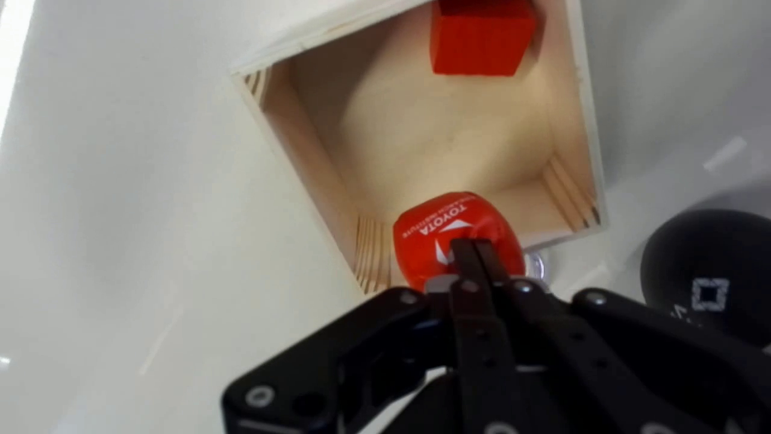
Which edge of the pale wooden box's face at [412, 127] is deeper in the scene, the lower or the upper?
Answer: lower
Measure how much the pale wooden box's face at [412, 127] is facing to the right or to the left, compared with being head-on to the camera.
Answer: 4° right
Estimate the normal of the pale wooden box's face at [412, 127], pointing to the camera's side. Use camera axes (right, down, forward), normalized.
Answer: [0.01, 0.54, -0.84]
